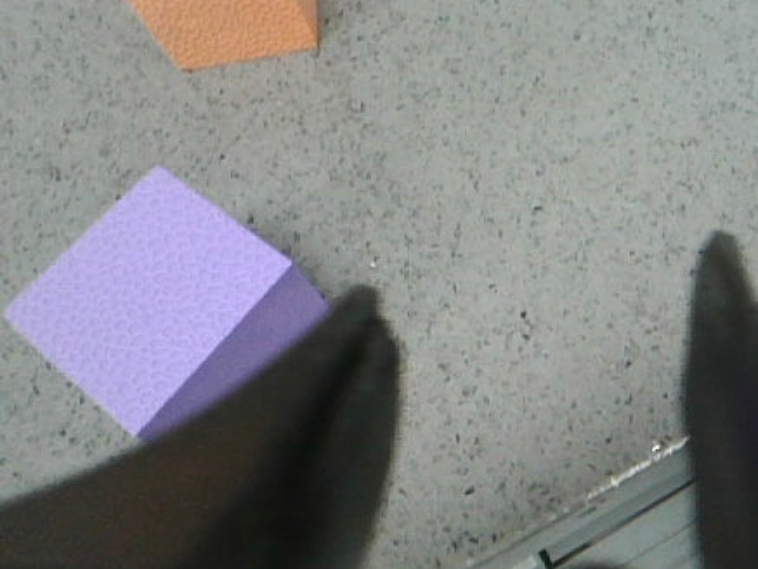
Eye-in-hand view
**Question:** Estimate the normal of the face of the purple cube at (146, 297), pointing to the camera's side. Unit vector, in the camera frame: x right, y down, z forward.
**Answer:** (-0.24, -0.37, -0.90)

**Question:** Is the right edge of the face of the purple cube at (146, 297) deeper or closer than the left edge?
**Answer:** Closer

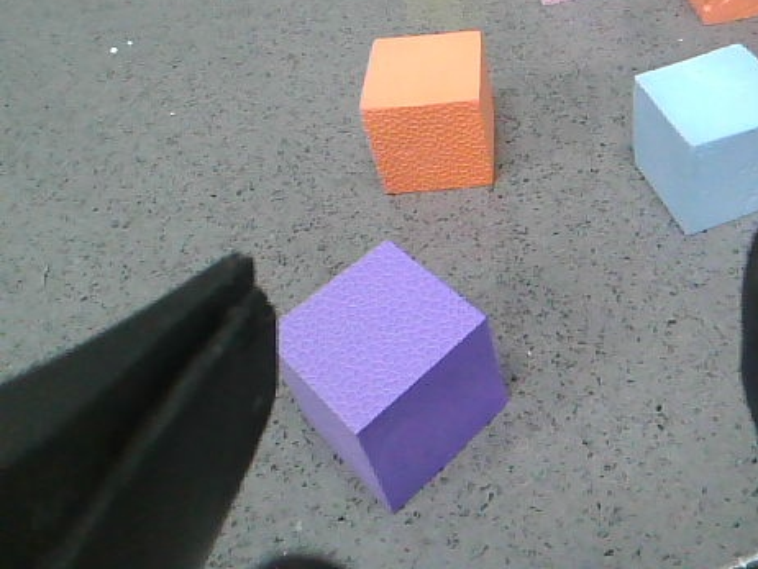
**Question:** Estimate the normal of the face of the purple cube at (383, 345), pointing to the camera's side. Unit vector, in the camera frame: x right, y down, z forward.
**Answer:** (-0.23, -0.62, -0.75)

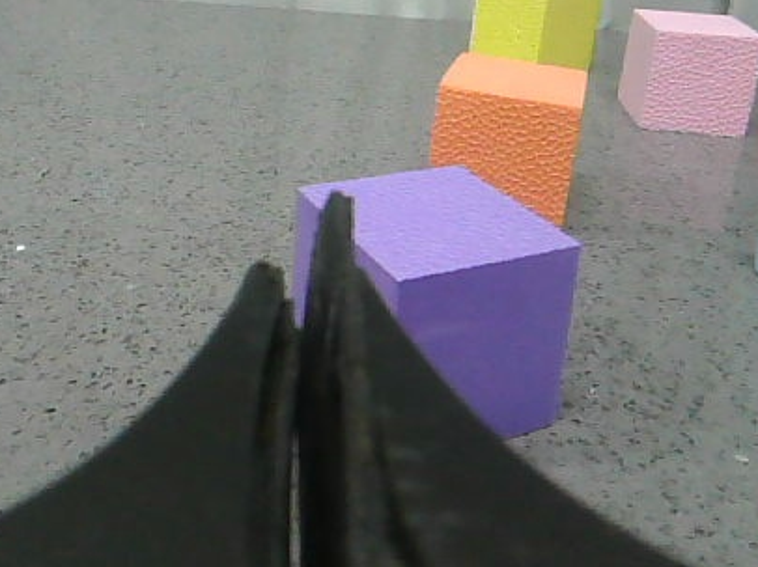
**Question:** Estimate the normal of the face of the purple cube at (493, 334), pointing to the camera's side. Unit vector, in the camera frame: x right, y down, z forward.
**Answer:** (0.50, 0.44, -0.74)

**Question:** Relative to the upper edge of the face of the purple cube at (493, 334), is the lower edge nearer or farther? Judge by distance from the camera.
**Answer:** Farther

